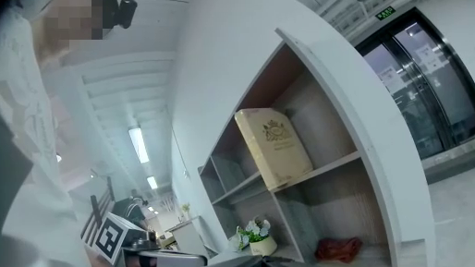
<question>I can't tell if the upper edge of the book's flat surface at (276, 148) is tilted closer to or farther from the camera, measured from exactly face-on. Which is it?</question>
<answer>Farther from the camera</answer>
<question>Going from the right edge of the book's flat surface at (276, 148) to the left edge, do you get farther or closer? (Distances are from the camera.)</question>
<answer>Closer</answer>
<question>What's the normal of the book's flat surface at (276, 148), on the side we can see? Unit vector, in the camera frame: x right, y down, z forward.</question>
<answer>[0.30, -0.56, -0.77]</answer>
